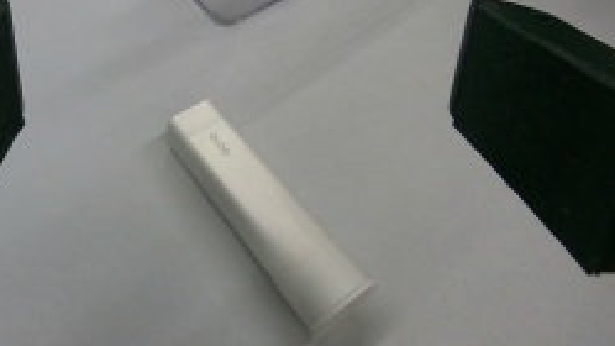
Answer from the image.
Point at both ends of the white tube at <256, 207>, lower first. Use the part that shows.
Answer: <344, 314> and <179, 113>
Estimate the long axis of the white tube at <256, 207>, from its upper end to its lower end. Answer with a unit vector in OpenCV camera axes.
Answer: [0.65, 0.70, -0.29]
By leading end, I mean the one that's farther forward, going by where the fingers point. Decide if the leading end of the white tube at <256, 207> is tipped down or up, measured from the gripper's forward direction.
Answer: Up
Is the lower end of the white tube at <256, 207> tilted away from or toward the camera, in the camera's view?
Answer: Toward
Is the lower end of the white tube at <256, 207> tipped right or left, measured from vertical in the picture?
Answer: Right
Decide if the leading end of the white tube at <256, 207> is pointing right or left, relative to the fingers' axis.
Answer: Left
